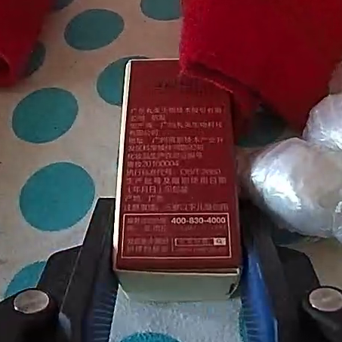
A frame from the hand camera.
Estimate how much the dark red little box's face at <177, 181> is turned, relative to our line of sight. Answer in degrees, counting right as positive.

-1

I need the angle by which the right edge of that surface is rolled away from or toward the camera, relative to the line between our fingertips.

toward by 1 deg

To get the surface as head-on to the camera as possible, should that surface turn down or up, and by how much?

turn it down by 26 deg

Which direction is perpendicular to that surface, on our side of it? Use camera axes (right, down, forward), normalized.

(-0.03, -0.46, -0.89)

